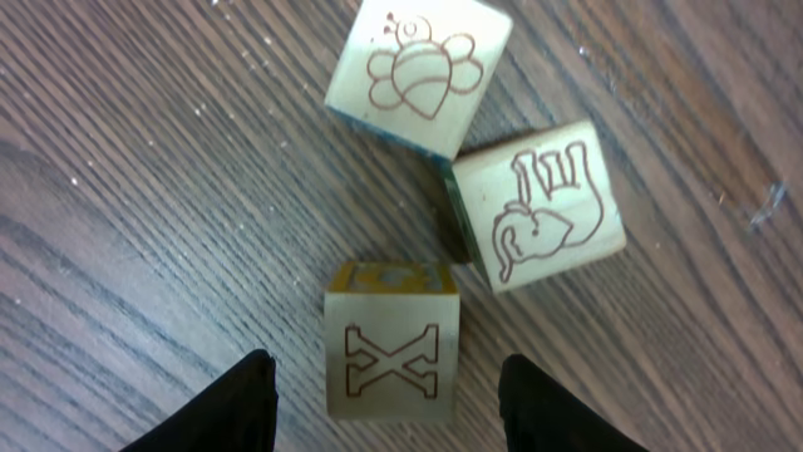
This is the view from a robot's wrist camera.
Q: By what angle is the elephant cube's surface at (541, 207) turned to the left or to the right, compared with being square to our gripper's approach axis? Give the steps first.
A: Normal (right, down, forward): [-0.01, 0.13, -0.99]
Fingers: [0.00, -0.42, 0.91]
Result: 0 degrees.
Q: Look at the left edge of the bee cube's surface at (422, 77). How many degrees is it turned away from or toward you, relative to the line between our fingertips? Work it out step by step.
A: Normal (right, down, forward): [0.00, 0.14, -0.99]
Line between the fingertips: [1.00, 0.01, 0.00]
Result: 0 degrees.
